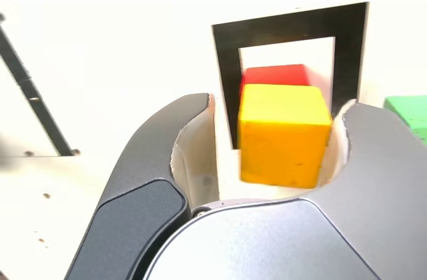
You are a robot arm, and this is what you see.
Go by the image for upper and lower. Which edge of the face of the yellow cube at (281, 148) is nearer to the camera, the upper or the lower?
upper

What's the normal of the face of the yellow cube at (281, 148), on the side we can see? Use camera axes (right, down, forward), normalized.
(-0.19, 0.56, -0.81)

